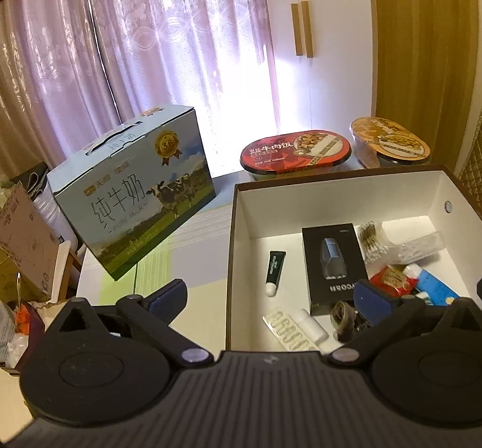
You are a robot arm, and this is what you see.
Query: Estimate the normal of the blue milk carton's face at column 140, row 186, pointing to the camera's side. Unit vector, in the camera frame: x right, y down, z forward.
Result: (0.73, 0.39, -0.56)
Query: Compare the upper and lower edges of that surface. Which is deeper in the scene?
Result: the lower edge
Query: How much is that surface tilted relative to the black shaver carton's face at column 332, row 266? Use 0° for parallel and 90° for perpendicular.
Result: 88°
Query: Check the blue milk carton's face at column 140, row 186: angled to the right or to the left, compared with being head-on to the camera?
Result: to the right
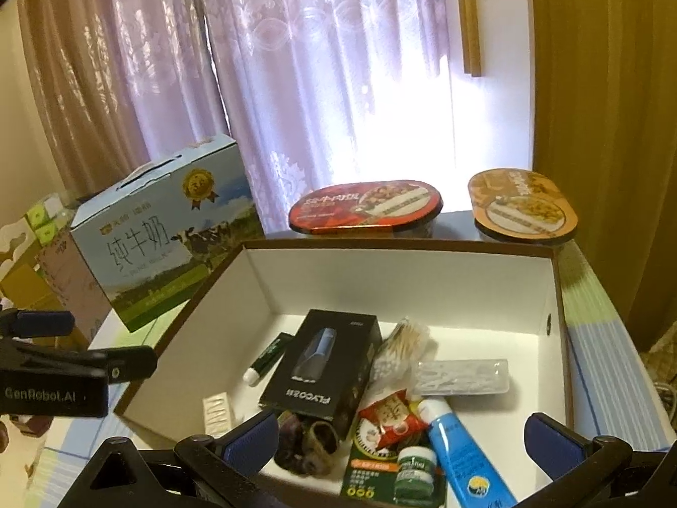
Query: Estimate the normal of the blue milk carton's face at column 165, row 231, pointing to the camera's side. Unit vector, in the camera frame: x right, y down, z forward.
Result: (0.48, 0.41, -0.77)
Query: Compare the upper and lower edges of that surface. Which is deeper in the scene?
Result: the lower edge
